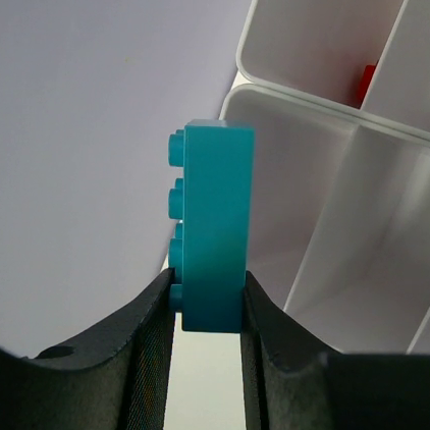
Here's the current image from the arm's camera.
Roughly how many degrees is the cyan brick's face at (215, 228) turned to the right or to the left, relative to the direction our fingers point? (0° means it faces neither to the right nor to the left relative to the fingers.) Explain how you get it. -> Normal (right, down, forward): [-0.01, 0.27, -0.96]
Fingers: [0.03, -0.75, 0.67]
Result: Right by 1°.
